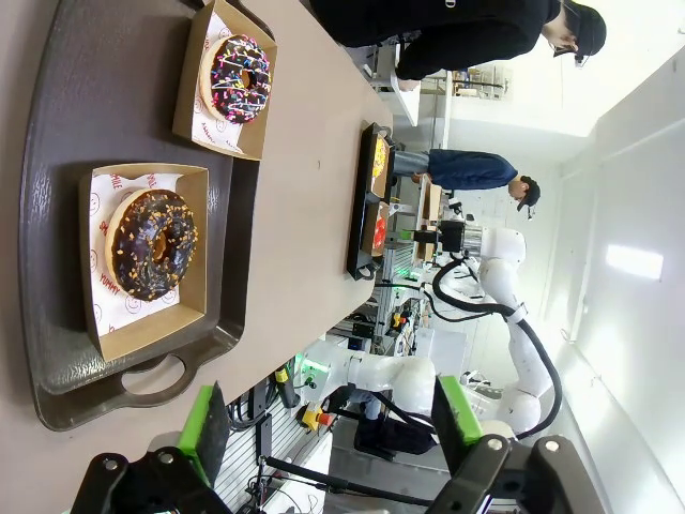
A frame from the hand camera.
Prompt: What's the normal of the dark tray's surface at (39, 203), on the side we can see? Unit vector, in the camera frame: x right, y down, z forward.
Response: x=0.94, y=0.15, z=-0.31

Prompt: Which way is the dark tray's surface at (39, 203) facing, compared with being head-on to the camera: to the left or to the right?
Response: To the right.

